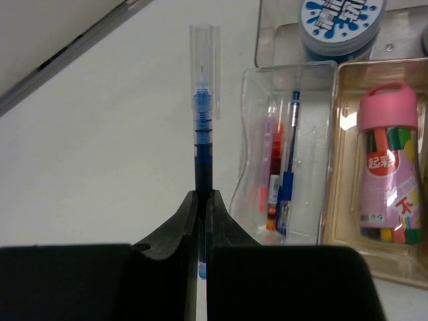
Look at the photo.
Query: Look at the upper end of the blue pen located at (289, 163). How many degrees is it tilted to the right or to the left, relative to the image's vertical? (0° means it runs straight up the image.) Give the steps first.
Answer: Ends: upper (298, 91); lower (280, 234)
Result: 7 degrees to the right
